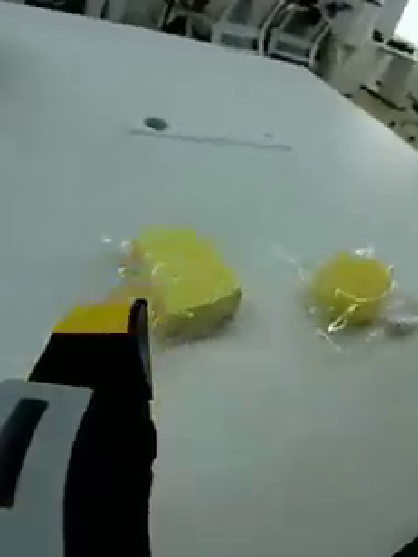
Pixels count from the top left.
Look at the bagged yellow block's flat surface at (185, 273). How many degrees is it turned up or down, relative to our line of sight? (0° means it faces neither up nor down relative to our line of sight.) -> 41 deg up.
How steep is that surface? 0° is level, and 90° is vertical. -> 2 deg.
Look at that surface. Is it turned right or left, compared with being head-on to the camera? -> Right.
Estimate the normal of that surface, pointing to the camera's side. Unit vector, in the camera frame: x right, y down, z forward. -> x=0.22, y=-0.64, z=-0.74
